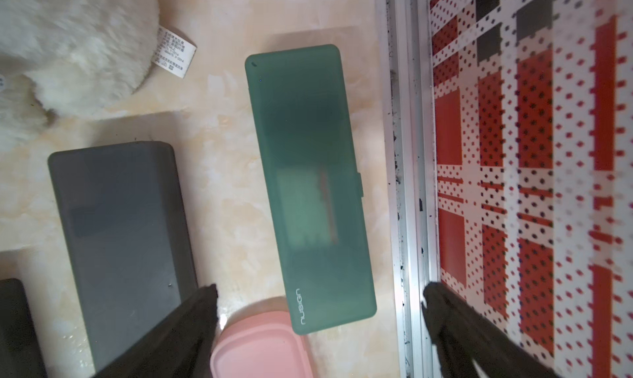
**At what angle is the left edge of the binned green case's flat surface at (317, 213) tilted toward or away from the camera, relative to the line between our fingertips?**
Toward the camera by 5 deg.

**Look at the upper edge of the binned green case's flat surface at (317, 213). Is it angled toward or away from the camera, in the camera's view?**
Toward the camera.

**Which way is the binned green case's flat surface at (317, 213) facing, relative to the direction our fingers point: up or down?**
Up.

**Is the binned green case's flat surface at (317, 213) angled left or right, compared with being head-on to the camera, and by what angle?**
Right by 5 deg.

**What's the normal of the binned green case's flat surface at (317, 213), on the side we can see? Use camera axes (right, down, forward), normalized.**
x=0.08, y=0.11, z=-0.99

